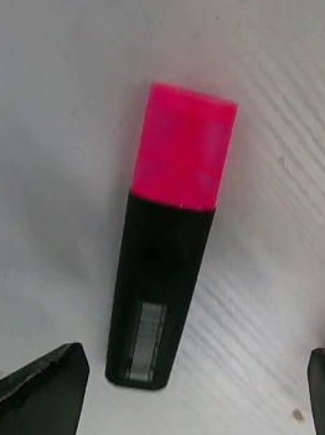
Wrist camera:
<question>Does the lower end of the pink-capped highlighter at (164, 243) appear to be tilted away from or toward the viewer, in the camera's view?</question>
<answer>away</answer>
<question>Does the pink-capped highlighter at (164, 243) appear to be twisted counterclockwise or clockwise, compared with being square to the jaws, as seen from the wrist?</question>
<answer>CW</answer>
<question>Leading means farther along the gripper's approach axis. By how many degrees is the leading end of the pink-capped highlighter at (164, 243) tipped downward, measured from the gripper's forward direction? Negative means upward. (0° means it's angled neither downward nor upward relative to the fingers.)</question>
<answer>-66</answer>
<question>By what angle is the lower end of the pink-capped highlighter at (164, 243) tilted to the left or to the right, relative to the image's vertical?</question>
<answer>11 degrees left</answer>
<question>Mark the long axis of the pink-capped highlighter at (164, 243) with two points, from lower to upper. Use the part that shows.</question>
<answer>(136, 387) and (193, 91)</answer>
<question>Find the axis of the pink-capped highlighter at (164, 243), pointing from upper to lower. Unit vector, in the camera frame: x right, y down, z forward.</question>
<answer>[-0.19, 0.94, 0.30]</answer>
